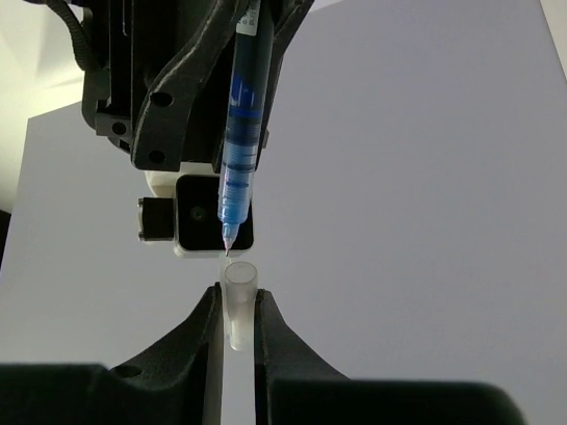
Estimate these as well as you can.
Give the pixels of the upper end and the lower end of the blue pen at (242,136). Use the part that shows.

(260,0) and (226,254)

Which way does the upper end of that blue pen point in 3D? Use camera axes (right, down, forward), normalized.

(0.18, -0.89, -0.41)

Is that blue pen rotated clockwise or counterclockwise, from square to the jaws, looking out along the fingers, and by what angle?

CW by 9°.

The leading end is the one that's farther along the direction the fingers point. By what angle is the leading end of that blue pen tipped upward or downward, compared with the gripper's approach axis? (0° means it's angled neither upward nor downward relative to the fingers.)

Up by 70°.

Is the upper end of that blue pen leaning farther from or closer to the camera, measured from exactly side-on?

Closer.

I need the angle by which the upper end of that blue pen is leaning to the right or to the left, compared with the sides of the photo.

Right by 7°.

